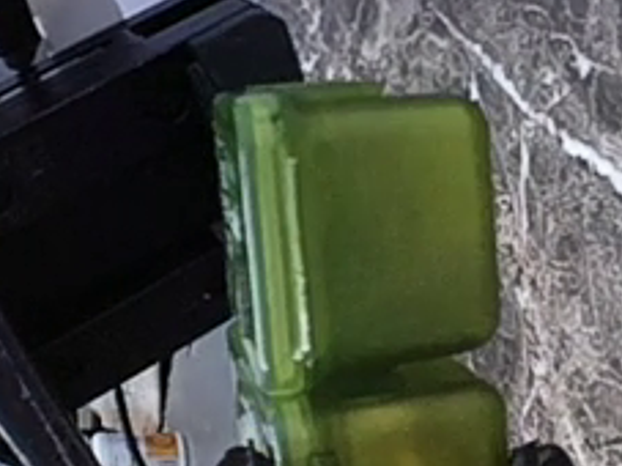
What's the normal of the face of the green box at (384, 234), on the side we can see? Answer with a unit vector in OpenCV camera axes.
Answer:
(0.22, 0.15, -0.96)
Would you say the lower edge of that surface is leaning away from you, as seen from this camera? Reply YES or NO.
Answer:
YES
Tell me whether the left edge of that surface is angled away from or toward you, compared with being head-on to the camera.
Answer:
toward
